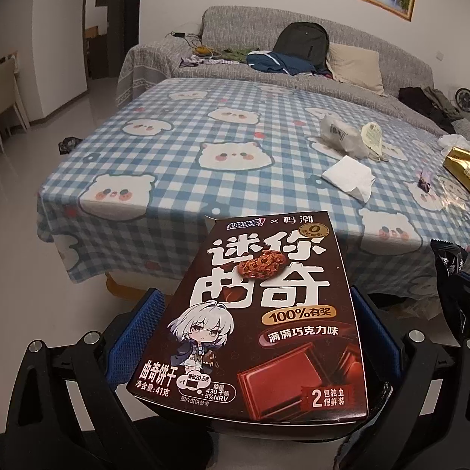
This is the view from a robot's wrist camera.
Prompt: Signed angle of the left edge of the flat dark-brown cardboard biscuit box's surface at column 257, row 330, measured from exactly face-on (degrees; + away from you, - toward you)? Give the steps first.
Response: Normal (right, down, forward): x=-0.14, y=-0.86, z=-0.49
Result: 6

